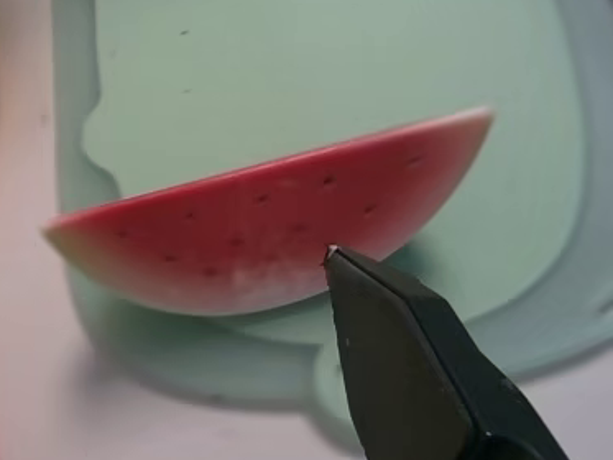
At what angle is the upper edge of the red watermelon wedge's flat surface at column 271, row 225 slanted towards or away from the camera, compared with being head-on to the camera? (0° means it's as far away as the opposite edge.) 44 degrees towards the camera
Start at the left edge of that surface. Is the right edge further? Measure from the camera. yep
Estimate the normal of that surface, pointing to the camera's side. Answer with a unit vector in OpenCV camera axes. x=0.27, y=0.69, z=-0.68
